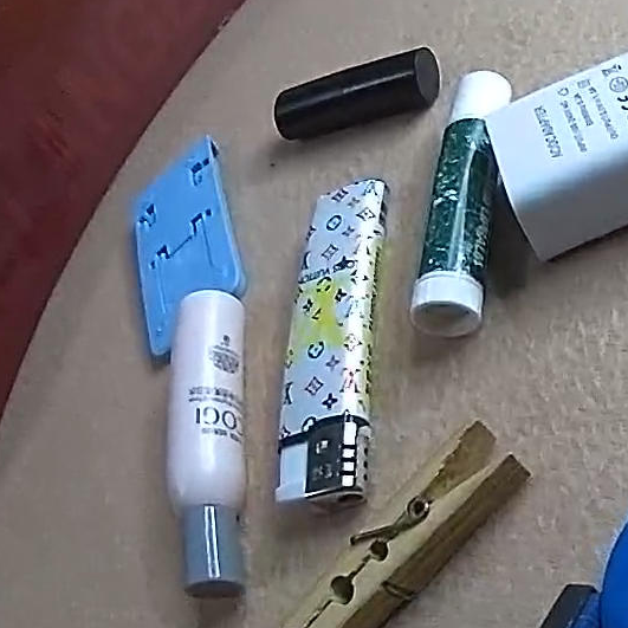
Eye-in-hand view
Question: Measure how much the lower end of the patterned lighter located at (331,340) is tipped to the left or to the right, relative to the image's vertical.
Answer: Left by 7°.

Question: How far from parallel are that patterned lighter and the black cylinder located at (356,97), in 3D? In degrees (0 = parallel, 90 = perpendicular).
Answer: 84°.

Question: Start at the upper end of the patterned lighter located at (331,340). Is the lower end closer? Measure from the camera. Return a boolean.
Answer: True

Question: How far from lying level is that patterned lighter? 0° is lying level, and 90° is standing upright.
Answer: 0°.

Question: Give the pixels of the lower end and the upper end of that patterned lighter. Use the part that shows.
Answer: (320,506) and (358,176)

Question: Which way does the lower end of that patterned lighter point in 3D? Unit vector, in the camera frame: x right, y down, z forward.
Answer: (-0.12, 0.85, -0.52)

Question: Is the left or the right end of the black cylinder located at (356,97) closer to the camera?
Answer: Right.

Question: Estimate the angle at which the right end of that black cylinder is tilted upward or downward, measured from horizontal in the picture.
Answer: Up by 17°.

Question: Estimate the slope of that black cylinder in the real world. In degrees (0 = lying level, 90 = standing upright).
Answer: 1°.

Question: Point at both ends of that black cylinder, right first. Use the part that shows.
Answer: (440,74) and (274,124)

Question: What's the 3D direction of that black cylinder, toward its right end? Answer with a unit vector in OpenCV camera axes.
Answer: (0.79, -0.13, -0.60)

